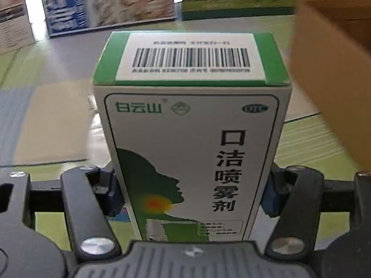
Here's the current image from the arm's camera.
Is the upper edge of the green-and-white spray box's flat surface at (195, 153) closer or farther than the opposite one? Closer
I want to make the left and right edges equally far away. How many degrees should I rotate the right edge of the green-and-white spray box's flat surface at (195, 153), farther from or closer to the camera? 0 degrees
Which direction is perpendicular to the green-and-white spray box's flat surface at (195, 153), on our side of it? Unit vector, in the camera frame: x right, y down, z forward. x=-0.03, y=0.71, z=-0.70
